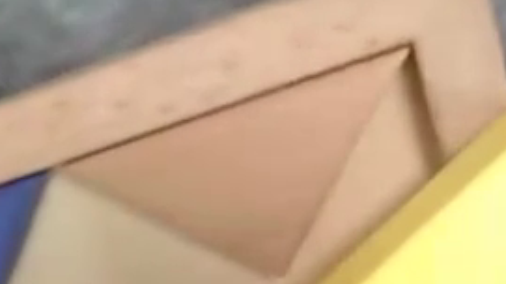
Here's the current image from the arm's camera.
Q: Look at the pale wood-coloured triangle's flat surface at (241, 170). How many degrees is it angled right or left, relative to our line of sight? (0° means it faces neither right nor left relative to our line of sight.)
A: 2 degrees left
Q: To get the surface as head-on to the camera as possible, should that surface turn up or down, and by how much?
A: turn it 21 degrees up
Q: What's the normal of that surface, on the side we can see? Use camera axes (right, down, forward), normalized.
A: (-0.03, 0.32, -0.95)
